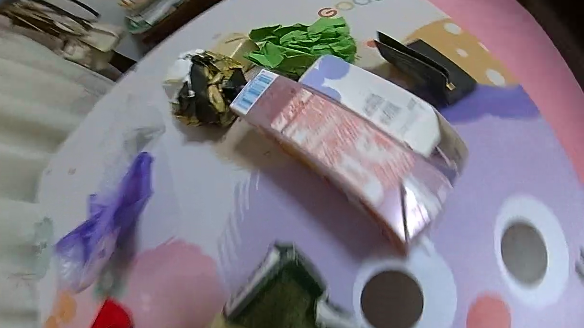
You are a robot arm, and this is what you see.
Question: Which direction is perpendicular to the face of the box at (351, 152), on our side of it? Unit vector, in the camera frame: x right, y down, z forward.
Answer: x=-0.38, y=-0.39, z=-0.84

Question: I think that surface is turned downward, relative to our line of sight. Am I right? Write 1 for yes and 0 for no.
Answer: 0

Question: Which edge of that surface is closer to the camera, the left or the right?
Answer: The right edge.

